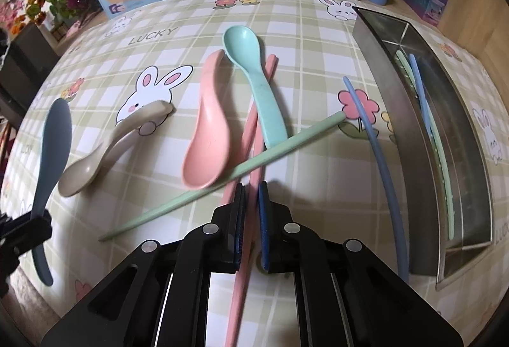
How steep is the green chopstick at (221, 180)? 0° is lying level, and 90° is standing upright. 3°
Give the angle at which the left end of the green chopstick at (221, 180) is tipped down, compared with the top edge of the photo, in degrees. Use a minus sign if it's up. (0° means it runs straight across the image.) 27
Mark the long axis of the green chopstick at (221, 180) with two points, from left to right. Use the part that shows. (98, 239) and (344, 114)
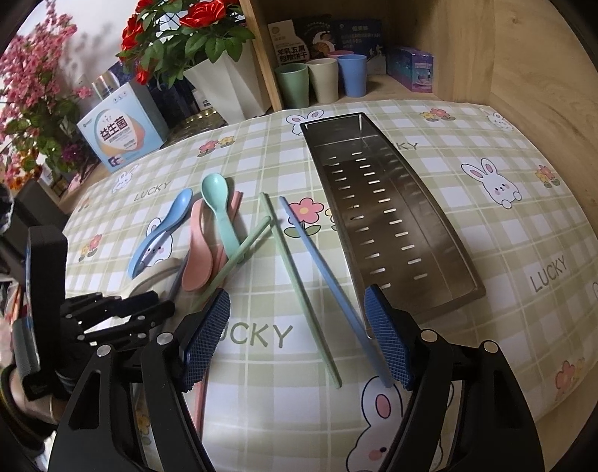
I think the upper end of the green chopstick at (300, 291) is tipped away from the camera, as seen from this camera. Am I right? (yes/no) yes
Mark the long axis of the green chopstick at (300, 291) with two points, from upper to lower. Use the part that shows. (262, 192) and (339, 388)
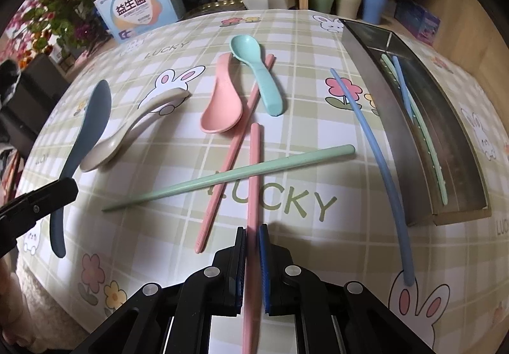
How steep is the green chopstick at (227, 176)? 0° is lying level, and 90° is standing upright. 2°
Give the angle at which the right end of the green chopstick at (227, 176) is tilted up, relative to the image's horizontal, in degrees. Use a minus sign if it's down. 14
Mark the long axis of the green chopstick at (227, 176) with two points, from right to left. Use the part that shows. (354, 148) and (102, 209)
